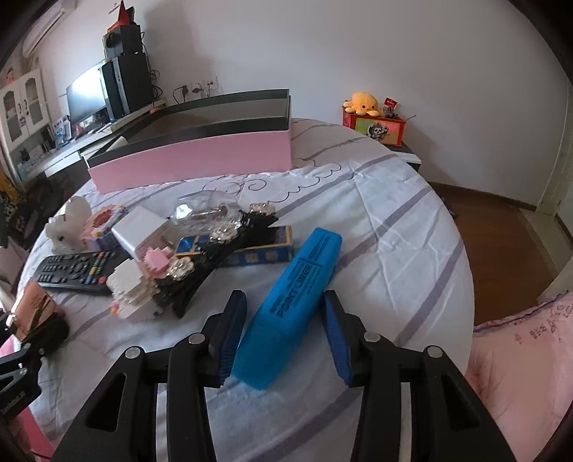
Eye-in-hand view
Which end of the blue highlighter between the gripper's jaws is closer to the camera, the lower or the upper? The lower end.
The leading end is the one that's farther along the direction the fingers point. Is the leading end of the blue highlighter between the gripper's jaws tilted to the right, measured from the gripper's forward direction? Yep.
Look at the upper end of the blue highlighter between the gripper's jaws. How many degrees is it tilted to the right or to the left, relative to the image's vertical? 30° to the right.
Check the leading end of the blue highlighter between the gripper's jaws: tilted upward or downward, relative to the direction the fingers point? Upward.
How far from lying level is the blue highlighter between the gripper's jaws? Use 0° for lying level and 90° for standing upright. 1°.
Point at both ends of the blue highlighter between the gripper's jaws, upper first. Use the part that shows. (x=330, y=230) and (x=244, y=382)
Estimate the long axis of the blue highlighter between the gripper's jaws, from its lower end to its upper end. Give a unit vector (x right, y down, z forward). [0.45, -0.63, 0.63]
